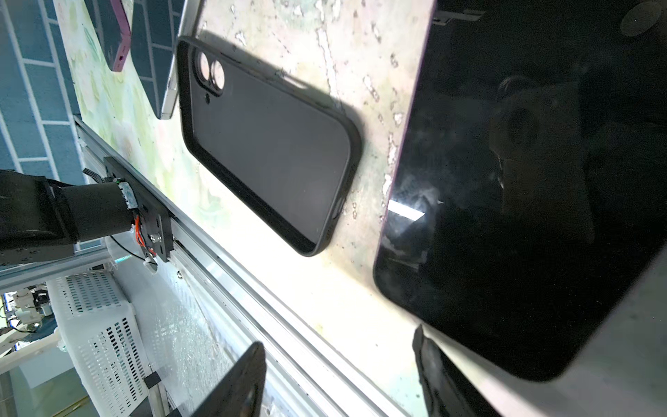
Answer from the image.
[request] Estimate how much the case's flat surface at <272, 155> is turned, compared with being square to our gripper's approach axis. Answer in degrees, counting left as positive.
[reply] 39
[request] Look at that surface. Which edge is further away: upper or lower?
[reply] The lower edge.
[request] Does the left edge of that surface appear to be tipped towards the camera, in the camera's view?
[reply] No.
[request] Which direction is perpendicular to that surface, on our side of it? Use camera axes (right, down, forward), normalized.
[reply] [-0.63, 0.27, -0.73]
